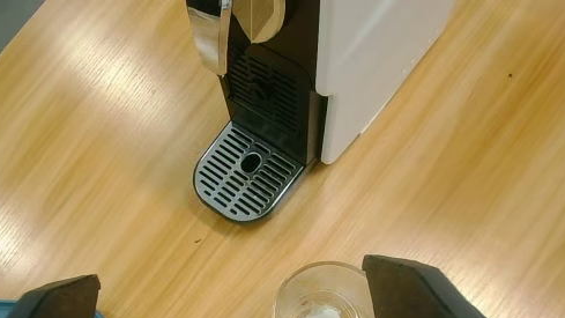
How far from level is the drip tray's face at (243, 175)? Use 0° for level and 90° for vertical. 1°
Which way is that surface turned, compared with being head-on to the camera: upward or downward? up
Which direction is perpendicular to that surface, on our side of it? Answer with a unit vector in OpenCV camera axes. (-0.05, -0.50, -0.86)
